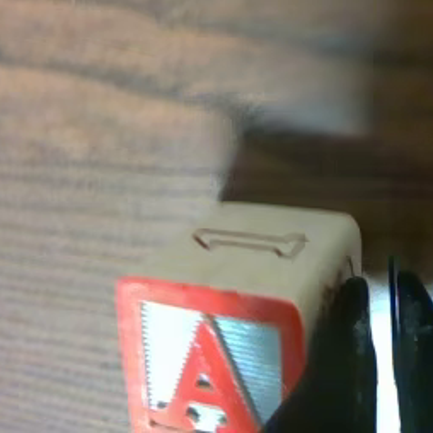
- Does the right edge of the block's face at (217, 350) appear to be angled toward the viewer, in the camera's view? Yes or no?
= yes
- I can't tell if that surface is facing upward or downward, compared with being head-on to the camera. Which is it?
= downward
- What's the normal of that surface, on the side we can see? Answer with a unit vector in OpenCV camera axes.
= (-0.48, 0.33, -0.81)
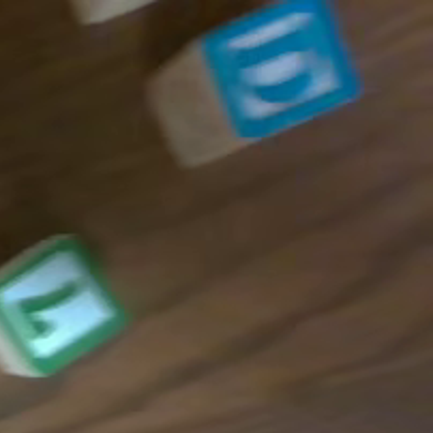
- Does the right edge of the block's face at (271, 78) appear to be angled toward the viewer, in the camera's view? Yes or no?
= no
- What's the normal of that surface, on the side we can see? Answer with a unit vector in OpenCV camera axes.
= (0.42, -0.17, -0.89)
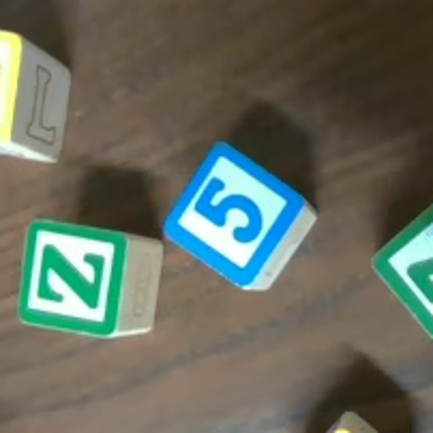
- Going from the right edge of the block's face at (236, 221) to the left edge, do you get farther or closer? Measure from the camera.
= farther
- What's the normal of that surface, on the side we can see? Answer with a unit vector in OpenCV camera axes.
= (-0.26, -0.12, -0.96)
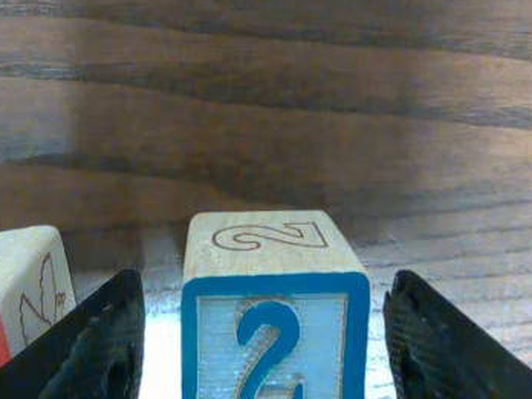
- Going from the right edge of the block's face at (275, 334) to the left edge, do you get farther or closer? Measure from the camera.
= closer
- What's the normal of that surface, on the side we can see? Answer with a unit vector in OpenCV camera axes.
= (0.11, 0.27, -0.96)
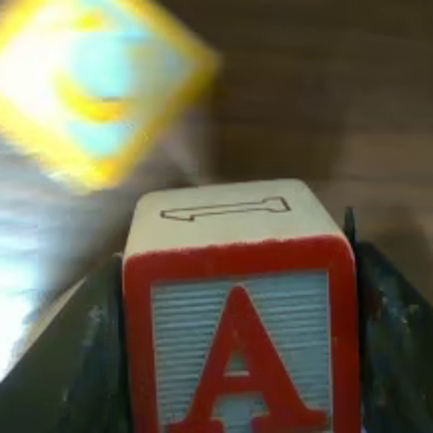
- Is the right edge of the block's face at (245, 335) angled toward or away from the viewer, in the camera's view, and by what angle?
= away from the viewer by 6°
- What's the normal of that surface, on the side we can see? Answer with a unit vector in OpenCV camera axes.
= (0.06, 0.16, -0.98)
